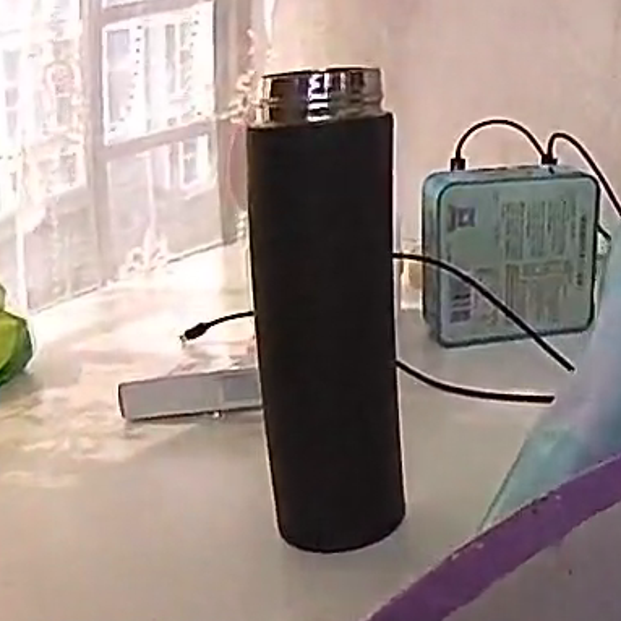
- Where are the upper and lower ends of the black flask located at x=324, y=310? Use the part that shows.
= x=326, y=67 and x=340, y=553
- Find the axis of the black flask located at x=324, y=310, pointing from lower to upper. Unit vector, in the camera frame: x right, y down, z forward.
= (-0.06, -0.97, -0.25)
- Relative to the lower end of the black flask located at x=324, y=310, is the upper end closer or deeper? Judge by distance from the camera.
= closer
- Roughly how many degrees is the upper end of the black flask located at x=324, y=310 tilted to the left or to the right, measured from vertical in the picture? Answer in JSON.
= {"direction": "left", "degrees": 2}
